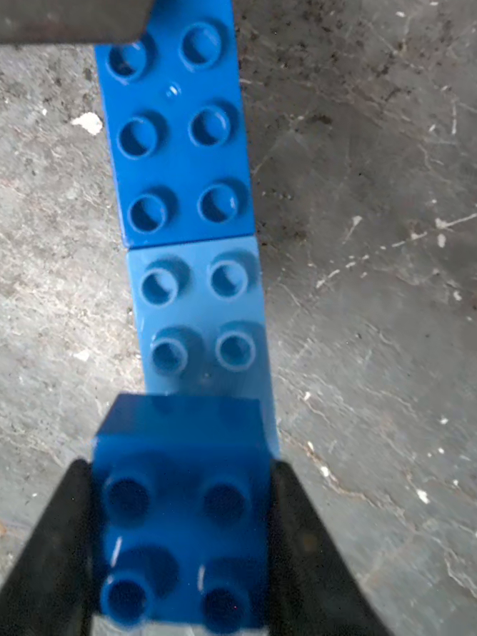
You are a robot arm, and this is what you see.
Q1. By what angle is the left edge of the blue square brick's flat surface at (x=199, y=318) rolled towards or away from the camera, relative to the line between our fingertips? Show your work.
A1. Normal (right, down, forward): x=0.06, y=0.34, z=-0.94
Line between the fingertips: x=1.00, y=0.00, z=0.10
Result: away from the camera by 2°

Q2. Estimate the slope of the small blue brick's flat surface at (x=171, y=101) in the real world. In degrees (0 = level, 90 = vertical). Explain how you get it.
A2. Normal (right, down, forward): x=0.11, y=0.39, z=-0.91
Up: x=0.01, y=0.35, z=-0.94
Result: 7°

